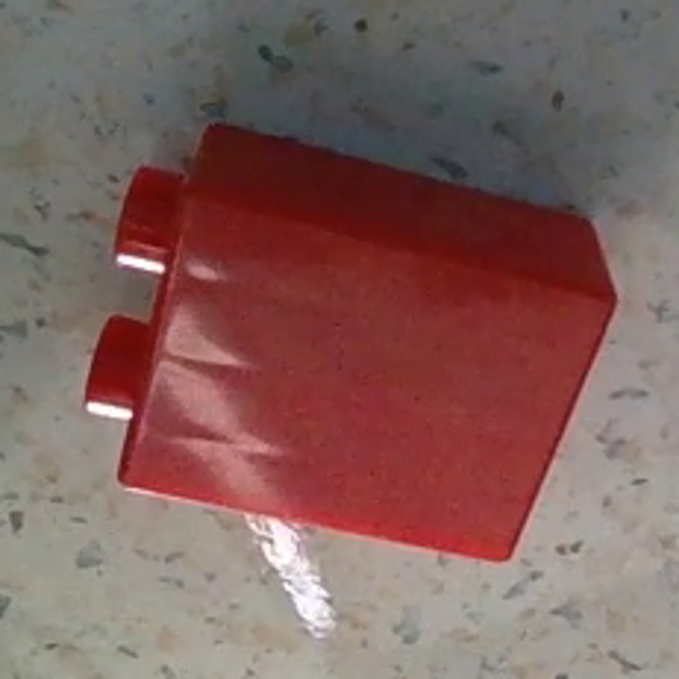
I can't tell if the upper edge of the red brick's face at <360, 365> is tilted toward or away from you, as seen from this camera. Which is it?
Toward
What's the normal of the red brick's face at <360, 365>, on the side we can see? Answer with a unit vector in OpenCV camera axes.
(-0.05, 0.51, -0.86)
